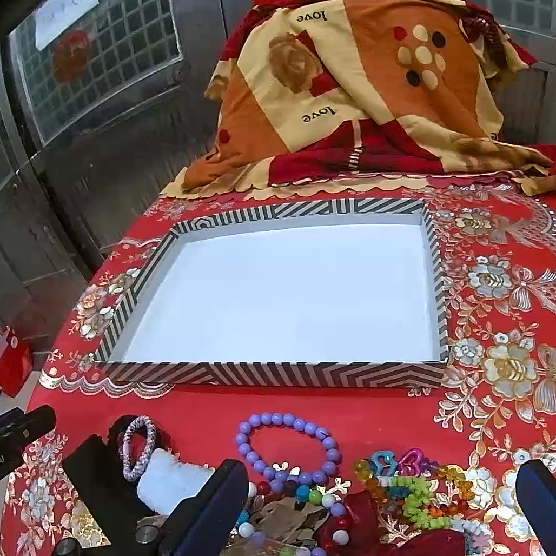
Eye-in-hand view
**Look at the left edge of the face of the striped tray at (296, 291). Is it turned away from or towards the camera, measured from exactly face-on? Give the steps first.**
Normal (right, down, forward): [-0.26, -0.74, -0.63]
Result: Away

